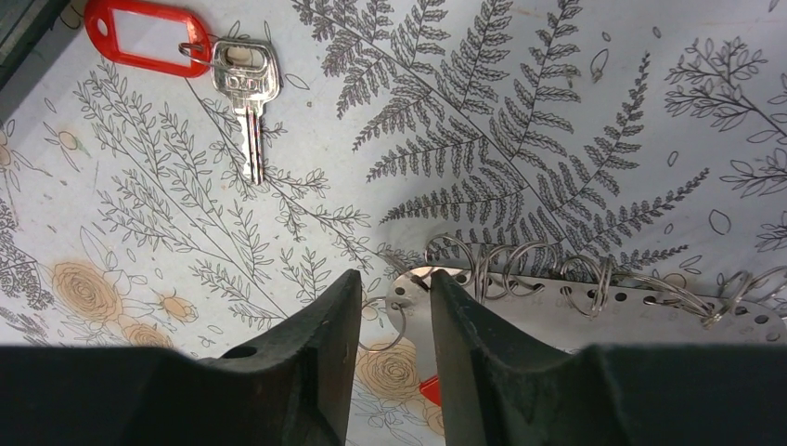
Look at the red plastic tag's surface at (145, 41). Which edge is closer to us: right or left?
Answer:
Right
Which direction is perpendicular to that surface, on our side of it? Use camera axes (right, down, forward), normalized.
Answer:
[-0.21, 0.41, -0.89]
